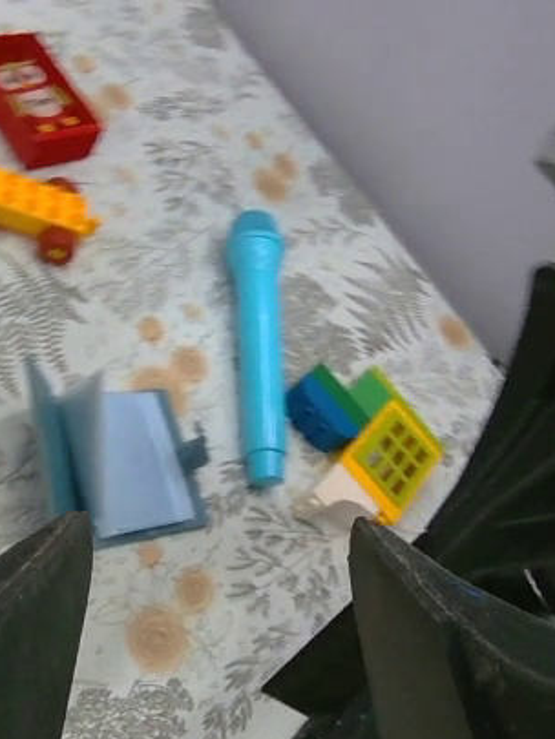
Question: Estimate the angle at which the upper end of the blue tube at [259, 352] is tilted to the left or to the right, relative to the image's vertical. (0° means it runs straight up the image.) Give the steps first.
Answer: Ends: upper [251, 210]; lower [266, 488]
Result: Left by 3 degrees

